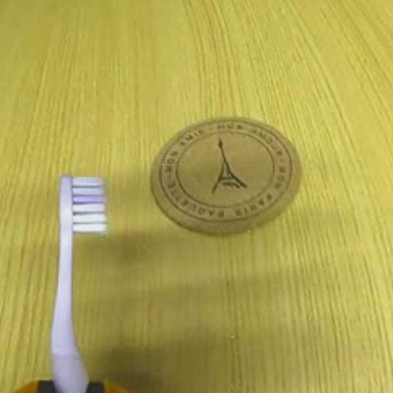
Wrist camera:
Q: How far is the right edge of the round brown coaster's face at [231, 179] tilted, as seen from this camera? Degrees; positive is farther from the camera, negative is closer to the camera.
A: -5
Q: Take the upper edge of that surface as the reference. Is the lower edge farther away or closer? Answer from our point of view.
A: Closer
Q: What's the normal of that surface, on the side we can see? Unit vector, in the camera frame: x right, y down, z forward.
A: [-0.12, -0.54, -0.83]
